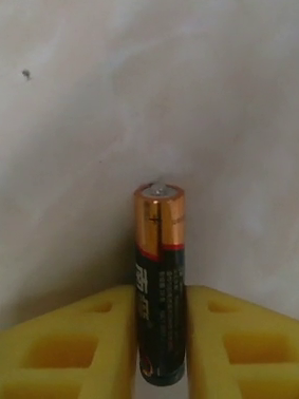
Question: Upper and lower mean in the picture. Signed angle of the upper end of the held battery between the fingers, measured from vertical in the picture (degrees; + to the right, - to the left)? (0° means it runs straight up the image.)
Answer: -1

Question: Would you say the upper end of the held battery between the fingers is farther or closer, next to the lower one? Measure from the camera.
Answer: Closer

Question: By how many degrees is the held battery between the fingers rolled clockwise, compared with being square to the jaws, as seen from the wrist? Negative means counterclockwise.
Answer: 0

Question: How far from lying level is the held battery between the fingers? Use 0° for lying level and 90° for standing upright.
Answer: 1°

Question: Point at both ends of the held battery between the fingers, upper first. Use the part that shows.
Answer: (160, 180) and (162, 385)

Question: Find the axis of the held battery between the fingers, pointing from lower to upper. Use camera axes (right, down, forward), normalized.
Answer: (-0.02, -0.94, -0.35)

